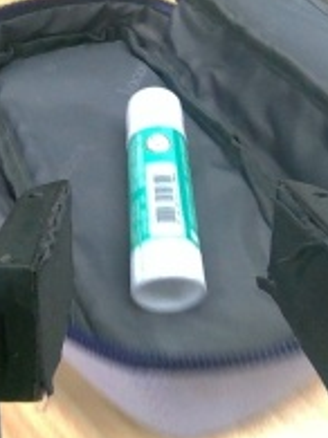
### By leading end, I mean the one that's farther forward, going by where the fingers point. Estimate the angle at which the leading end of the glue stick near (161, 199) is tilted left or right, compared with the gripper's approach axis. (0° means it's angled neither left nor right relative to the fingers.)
left by 3 degrees

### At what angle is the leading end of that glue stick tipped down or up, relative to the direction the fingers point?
up by 32 degrees

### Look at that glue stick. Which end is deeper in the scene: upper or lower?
upper

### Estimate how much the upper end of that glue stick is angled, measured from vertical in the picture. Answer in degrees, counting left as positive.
6

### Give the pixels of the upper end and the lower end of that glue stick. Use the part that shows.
(149, 88) and (173, 313)

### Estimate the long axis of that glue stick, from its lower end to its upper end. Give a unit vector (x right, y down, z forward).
x=-0.08, y=-0.80, z=0.59

